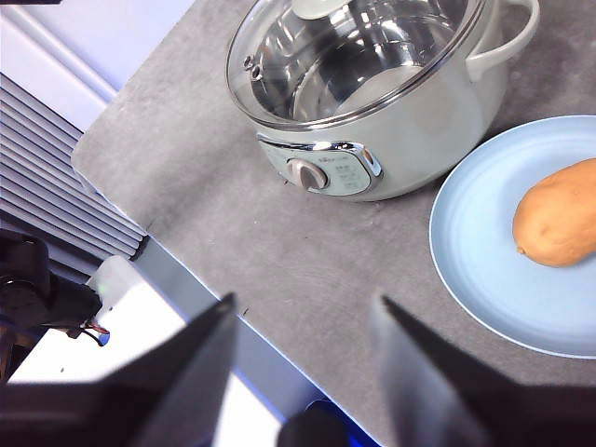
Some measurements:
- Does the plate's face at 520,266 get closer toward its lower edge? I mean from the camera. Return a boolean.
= True
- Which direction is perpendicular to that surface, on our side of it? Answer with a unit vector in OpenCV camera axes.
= x=-0.45, y=-0.44, z=-0.78
